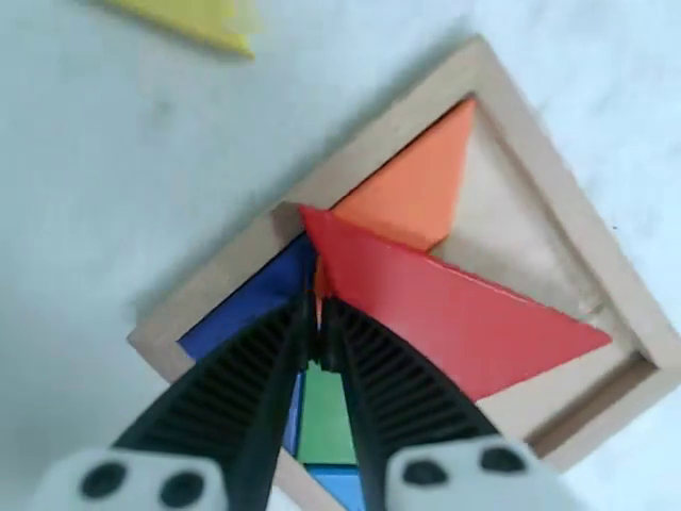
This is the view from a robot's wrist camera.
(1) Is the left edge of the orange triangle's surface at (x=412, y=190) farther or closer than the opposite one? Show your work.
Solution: Normal (right, down, forward): [0.08, 0.27, -0.96]
Result: Closer
